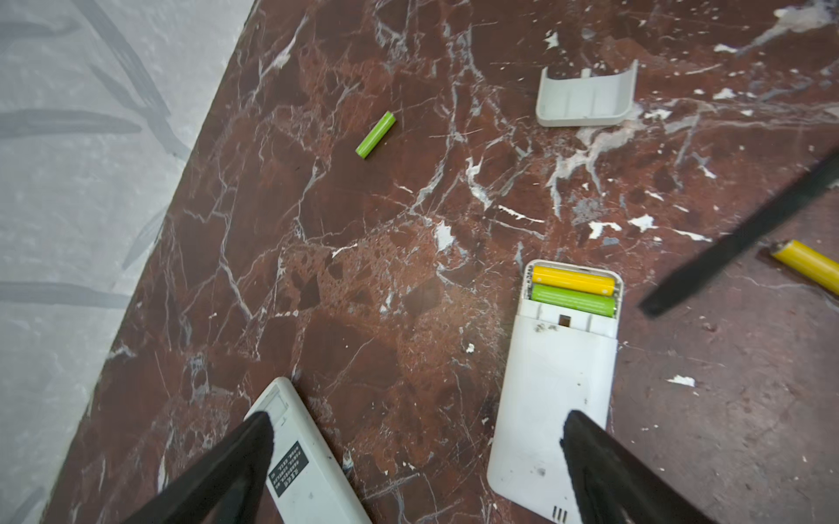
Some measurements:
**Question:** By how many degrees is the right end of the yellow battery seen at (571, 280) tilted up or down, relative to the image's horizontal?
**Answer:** Down by 10 deg

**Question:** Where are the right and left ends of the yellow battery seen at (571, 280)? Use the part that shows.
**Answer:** (614, 288) and (532, 273)

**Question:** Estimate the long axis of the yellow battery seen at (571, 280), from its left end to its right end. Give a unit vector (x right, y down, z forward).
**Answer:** [0.90, 0.16, -0.40]

